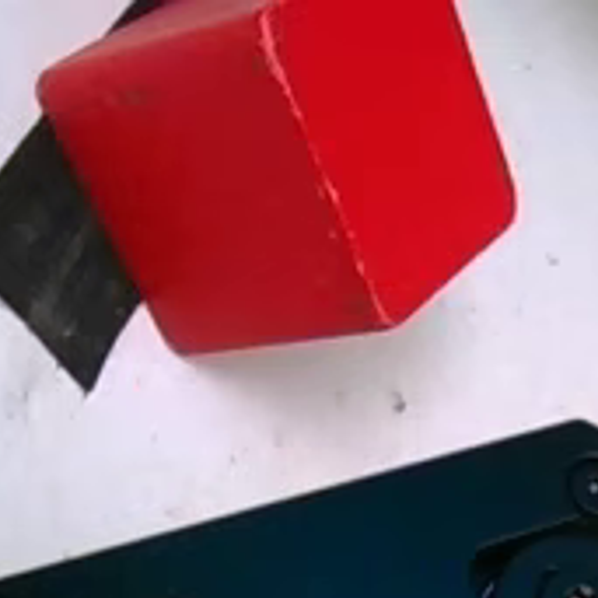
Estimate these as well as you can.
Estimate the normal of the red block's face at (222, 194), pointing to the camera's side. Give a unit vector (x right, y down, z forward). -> [-0.53, 0.46, -0.71]
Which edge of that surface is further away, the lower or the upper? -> lower
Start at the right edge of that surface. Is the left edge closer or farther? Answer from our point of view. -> farther
